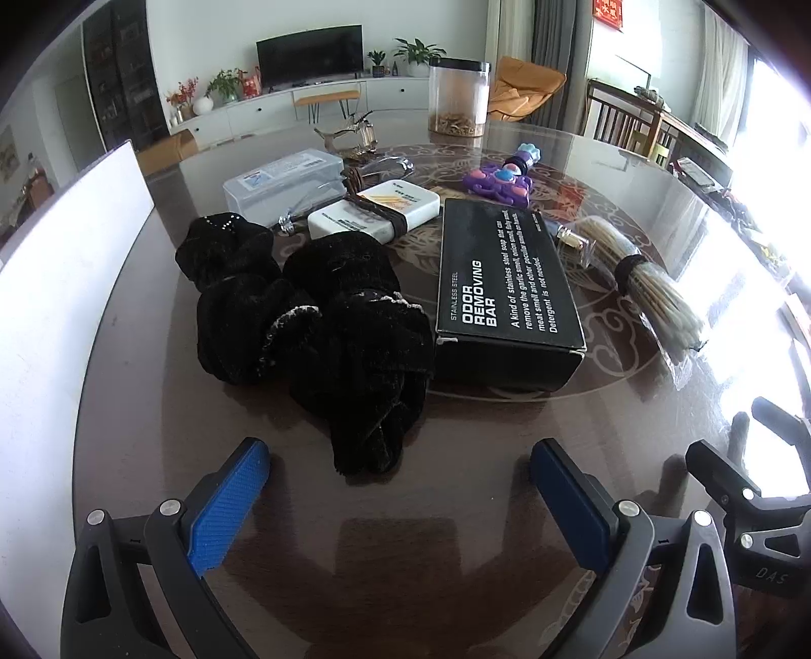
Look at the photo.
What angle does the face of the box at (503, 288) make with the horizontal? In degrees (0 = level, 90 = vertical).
0°
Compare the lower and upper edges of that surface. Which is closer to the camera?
Lower
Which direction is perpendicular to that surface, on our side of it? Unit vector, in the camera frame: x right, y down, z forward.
x=0.01, y=-0.63, z=-0.78
